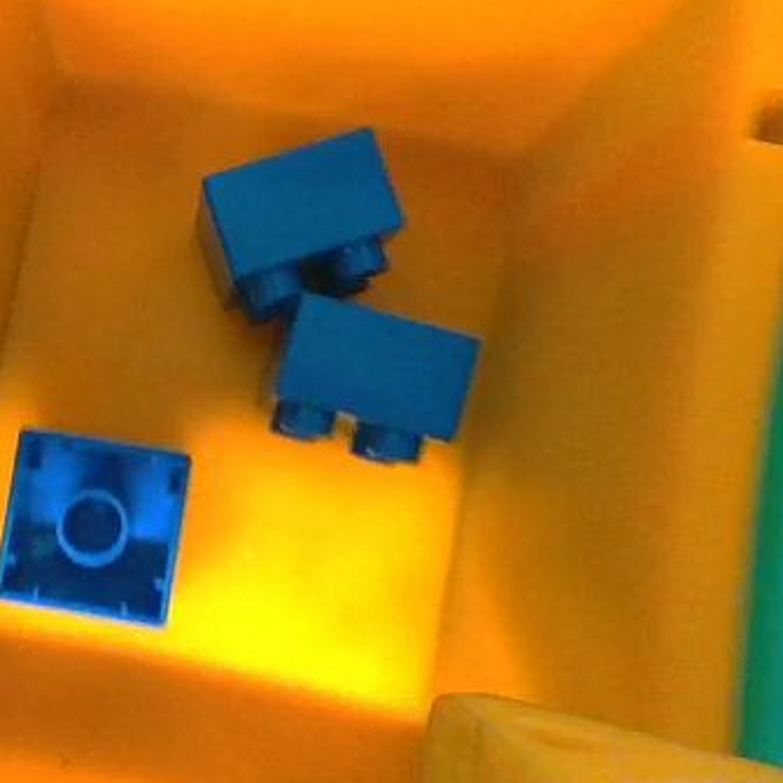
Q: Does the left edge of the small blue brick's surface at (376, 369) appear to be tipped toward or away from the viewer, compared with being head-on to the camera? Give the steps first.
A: Normal (right, down, forward): [0.18, -0.07, -0.98]
Result: Toward.
